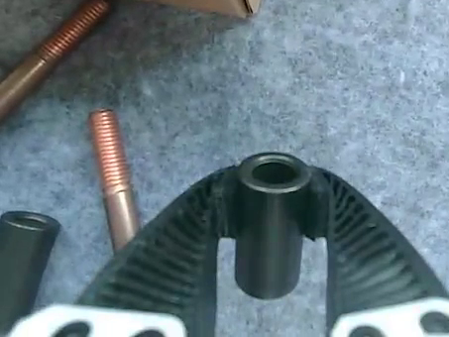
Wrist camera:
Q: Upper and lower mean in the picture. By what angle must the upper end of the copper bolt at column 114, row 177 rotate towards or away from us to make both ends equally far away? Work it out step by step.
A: Ends: upper column 101, row 109; lower column 128, row 247
Axis, lower to upper (right, down, forward): (-0.26, -0.96, 0.13)
Result: Turn it towards us by 10 degrees
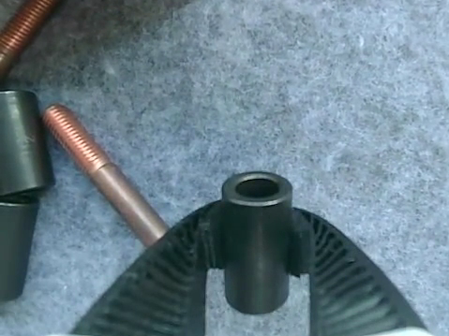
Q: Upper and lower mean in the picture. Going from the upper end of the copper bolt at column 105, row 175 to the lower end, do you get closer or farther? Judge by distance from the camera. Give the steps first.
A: Ends: lower column 158, row 239; upper column 49, row 107
Axis, upper to lower (right, down, forward): (0.64, 0.75, -0.14)
Result: Closer
